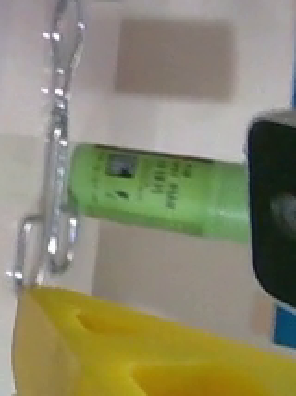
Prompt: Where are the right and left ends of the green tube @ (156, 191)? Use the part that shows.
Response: (252, 206) and (68, 178)

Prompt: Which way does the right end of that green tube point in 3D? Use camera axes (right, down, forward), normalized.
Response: [0.98, 0.12, -0.14]

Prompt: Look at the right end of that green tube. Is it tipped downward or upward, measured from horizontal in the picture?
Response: downward

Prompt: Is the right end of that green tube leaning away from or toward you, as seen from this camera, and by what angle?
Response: 8 deg toward me

